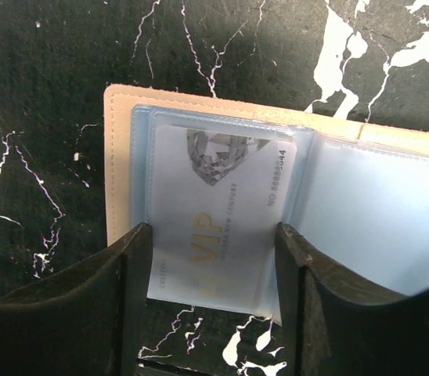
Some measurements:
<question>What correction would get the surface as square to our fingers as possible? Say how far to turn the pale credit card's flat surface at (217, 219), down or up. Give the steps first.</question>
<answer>Normal (right, down, forward): (-0.10, 0.42, -0.90)
Fingers: (0.02, -0.76, 0.65)
Result: turn it 25° down</answer>
